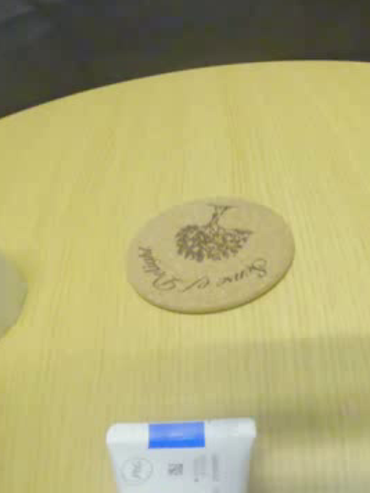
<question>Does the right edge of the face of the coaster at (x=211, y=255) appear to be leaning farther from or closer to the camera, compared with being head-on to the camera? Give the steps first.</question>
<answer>Normal (right, down, forward): (-0.21, -0.70, -0.68)
Result: closer to the camera</answer>
